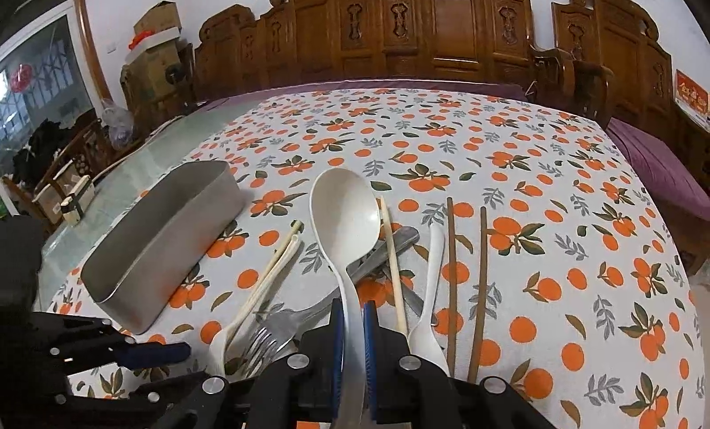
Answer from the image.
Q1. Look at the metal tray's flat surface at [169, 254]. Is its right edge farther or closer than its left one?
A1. Farther

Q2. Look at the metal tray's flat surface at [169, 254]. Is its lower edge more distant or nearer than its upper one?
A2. More distant

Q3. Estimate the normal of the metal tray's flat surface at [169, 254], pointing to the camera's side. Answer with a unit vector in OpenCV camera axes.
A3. (0.92, 0.15, -0.37)

